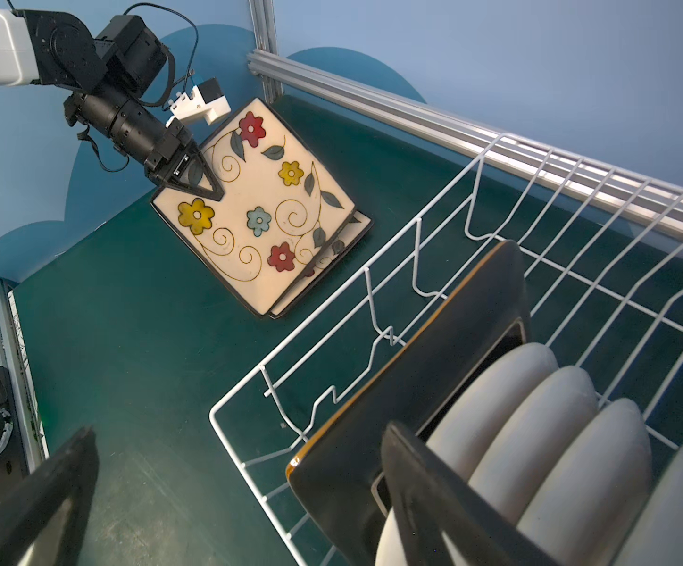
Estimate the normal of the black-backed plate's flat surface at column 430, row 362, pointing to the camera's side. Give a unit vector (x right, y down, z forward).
[0.53, 0.03, -0.85]
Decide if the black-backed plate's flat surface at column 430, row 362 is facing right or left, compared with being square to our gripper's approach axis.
Right
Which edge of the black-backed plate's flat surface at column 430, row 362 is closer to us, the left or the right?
The left edge
